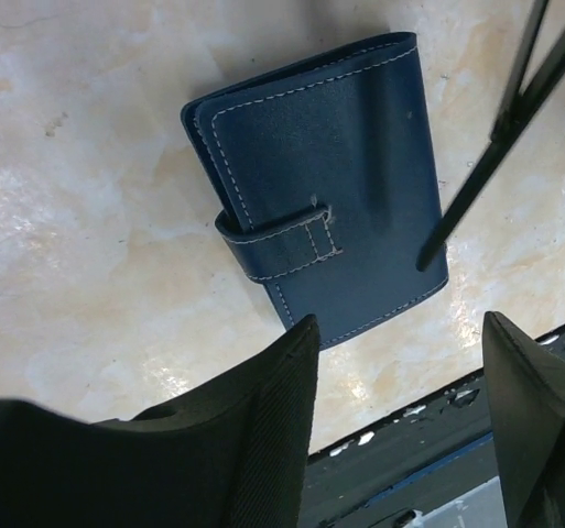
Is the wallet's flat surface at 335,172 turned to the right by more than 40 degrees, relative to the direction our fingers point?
Nope.
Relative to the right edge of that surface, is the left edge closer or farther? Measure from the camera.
Closer.
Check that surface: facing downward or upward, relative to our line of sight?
Down.
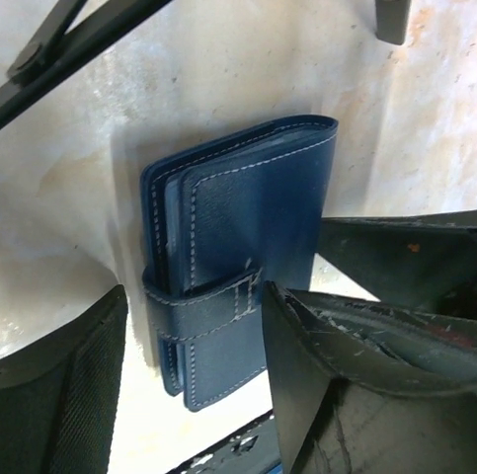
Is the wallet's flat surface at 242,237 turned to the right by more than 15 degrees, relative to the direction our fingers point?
Yep.
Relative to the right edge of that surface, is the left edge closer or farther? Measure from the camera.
Closer.
